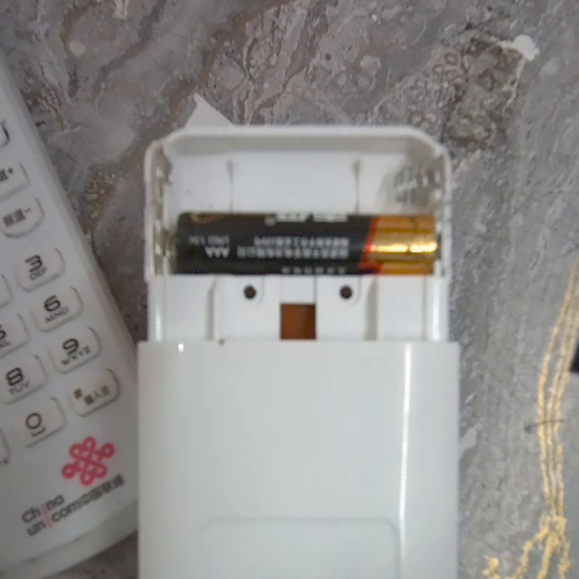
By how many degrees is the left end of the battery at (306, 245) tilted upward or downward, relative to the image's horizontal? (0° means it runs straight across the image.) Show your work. Ends: left (174, 246); right (439, 244)
Result: 0 deg
